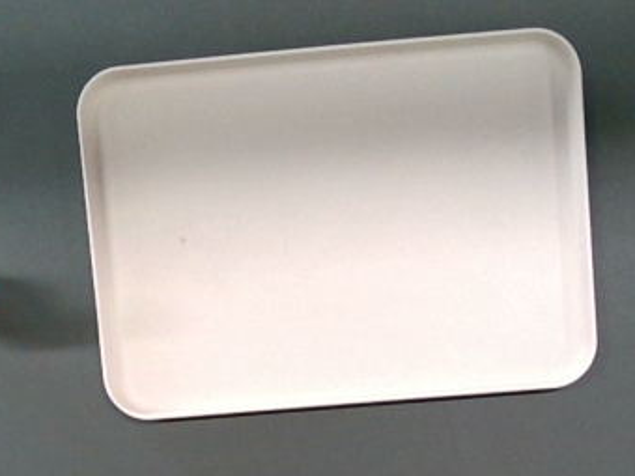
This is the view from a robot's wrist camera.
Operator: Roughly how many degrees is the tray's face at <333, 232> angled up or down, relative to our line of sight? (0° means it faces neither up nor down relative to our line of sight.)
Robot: 13 degrees up.
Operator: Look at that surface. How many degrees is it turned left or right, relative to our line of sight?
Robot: 3 degrees left.
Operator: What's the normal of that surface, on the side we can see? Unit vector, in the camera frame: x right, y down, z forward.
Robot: [-0.07, -0.21, -0.97]
